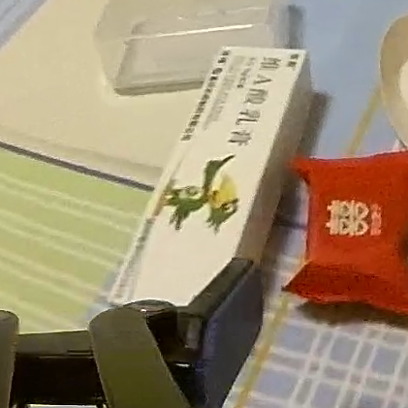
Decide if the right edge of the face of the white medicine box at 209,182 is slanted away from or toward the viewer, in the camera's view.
toward the viewer
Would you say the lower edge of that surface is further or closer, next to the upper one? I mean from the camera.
closer
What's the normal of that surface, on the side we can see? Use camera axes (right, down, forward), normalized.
[-0.26, -0.60, -0.76]
